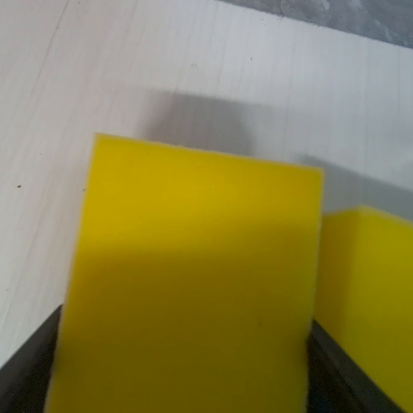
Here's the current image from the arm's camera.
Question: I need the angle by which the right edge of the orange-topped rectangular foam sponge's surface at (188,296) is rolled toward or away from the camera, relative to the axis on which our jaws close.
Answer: Toward by 1 degree.

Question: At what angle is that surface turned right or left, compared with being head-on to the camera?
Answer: 0 degrees.

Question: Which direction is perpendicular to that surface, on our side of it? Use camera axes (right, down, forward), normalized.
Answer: x=0.07, y=0.04, z=-1.00

